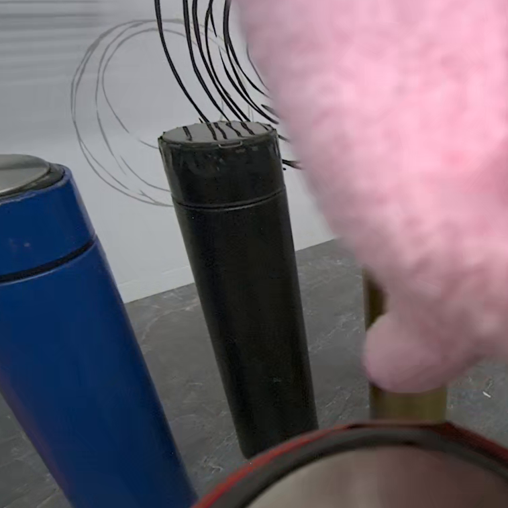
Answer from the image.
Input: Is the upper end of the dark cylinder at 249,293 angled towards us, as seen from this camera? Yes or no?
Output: Yes.
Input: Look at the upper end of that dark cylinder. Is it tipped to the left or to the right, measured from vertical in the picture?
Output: To the left.
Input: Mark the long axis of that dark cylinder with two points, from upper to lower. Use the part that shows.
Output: 205,123 and 288,445
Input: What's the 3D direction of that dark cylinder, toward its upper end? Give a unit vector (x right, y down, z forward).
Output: [-0.20, -0.90, -0.39]
